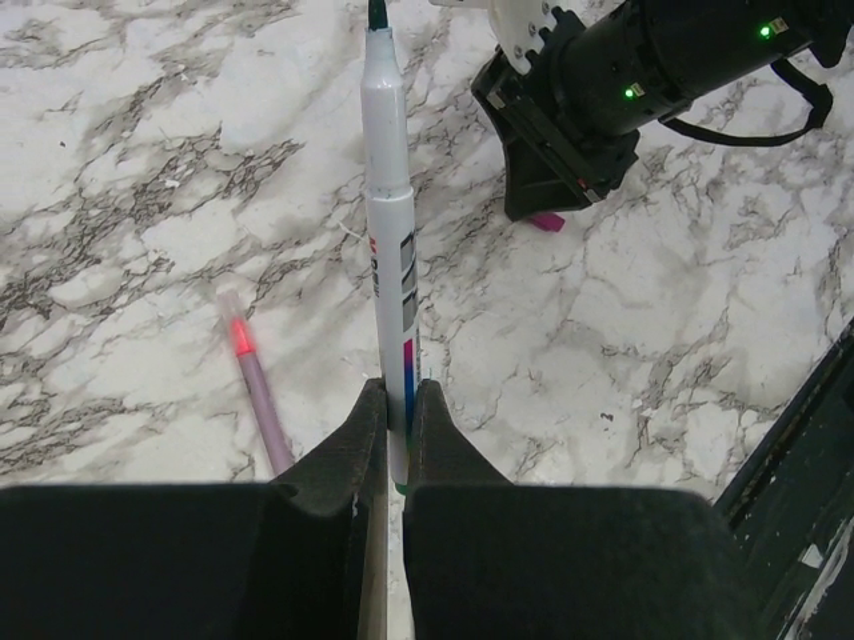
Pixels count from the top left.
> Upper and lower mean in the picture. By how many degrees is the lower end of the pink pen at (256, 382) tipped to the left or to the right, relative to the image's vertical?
to the right by 18 deg
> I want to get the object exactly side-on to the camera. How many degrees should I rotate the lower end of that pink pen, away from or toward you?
turn it away from me by 14 deg
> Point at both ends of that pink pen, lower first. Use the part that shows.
(285, 472) and (226, 291)
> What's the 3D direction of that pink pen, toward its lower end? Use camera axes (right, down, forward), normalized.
[0.37, 0.90, -0.24]
